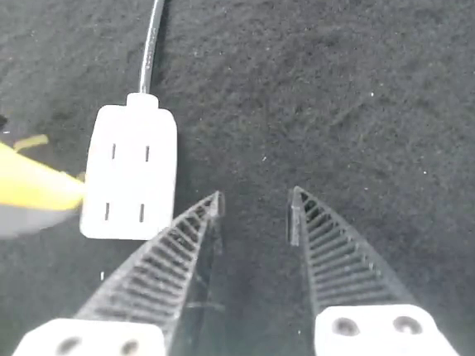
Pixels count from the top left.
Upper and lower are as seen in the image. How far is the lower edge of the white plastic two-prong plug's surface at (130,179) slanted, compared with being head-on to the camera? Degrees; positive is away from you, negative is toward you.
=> -9
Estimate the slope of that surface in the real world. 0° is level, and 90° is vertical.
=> 7 degrees
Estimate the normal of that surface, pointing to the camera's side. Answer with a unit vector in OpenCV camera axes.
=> [-0.01, -0.16, -0.99]
